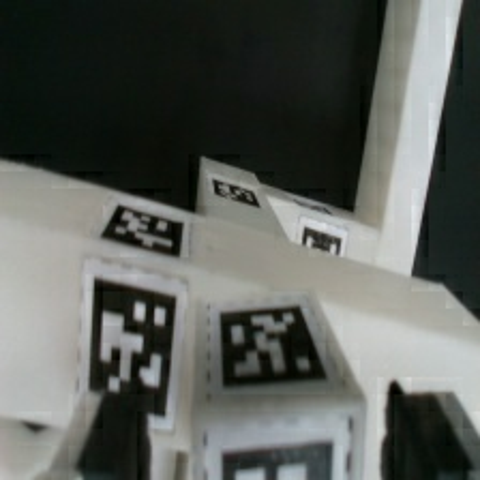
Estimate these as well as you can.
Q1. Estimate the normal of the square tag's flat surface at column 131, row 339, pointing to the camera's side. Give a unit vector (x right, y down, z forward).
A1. (0.10, 0.28, -0.96)

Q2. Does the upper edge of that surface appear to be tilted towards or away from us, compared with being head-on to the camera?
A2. towards

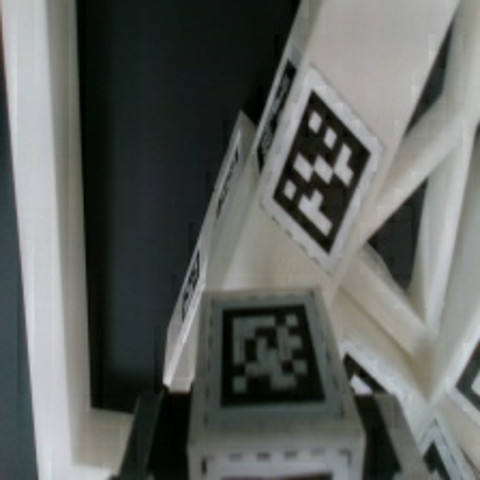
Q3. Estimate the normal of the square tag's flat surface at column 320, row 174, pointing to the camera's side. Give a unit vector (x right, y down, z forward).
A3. (-0.01, 0.37, -0.93)

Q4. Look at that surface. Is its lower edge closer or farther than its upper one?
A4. farther

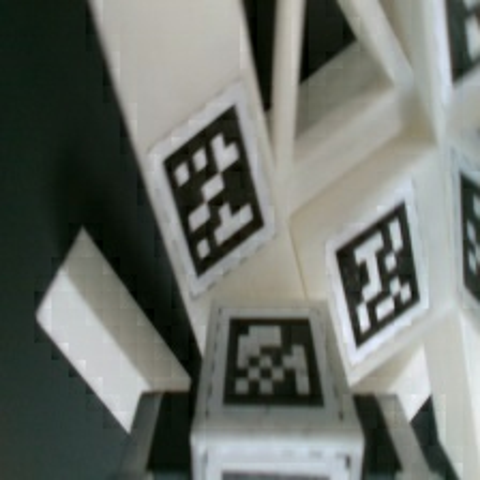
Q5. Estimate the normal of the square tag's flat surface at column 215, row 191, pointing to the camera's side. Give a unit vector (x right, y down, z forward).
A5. (0.09, 0.39, -0.92)

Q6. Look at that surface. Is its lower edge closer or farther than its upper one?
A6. farther

